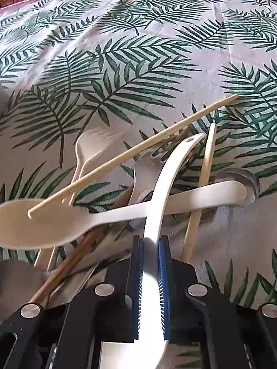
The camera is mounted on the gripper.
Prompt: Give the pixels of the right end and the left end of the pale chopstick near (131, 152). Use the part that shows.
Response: (238, 94) and (28, 216)

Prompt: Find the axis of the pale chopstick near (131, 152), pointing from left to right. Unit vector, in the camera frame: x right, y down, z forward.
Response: x=0.79, y=-0.51, z=0.34

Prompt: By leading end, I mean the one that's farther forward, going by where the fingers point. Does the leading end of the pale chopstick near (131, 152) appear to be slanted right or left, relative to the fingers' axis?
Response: Right.

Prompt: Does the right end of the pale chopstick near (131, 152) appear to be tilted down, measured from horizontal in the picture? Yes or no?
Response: No.

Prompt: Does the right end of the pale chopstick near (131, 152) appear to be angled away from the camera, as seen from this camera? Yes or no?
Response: Yes.

